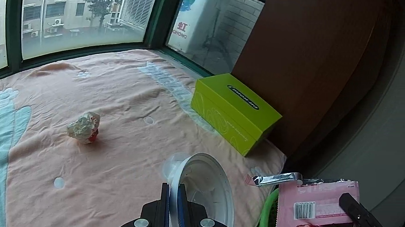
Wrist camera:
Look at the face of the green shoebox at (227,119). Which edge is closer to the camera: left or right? Right.
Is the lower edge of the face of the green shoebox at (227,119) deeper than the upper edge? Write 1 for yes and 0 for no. 1
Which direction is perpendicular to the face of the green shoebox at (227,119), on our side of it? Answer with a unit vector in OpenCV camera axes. [-0.67, 0.26, -0.69]
